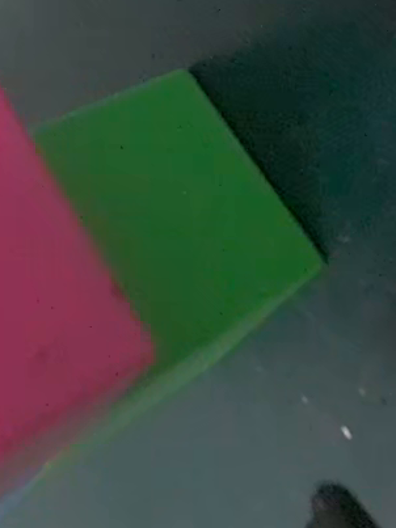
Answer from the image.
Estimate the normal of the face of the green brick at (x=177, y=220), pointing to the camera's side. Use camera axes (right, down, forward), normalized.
[0.37, -0.39, -0.84]

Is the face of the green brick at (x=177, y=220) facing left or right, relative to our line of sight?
Right

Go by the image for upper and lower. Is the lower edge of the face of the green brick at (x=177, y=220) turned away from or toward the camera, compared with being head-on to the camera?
Toward

